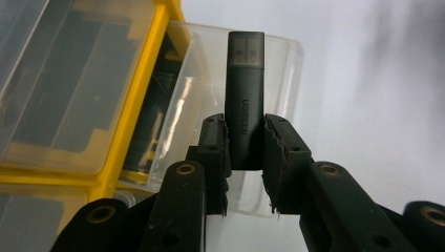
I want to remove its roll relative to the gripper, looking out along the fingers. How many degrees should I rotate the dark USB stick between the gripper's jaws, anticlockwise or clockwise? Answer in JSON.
{"turn": "anticlockwise", "degrees": 1}

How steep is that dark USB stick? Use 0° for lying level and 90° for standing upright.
21°

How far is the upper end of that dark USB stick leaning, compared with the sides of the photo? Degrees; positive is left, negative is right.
-1

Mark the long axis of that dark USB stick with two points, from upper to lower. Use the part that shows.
(247, 31) and (243, 169)

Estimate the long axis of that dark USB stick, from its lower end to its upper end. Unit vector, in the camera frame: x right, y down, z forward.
(0.02, -1.00, -0.09)

